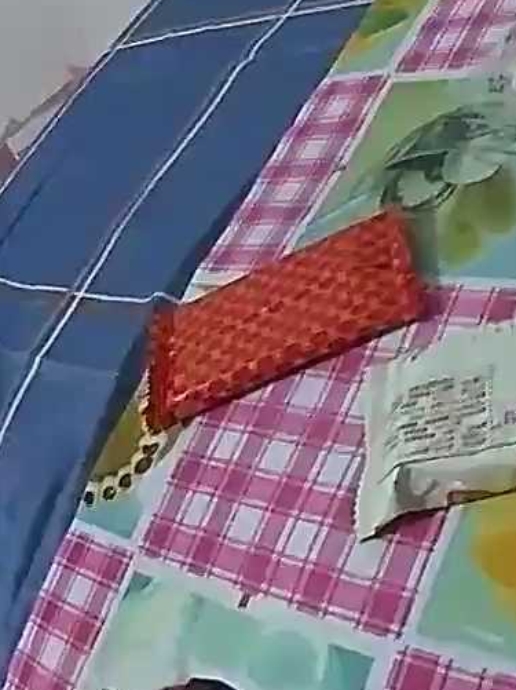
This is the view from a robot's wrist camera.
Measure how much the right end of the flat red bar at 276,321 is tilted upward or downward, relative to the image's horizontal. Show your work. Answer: Ends: right 423,256; left 132,393
Result: 25 degrees upward.
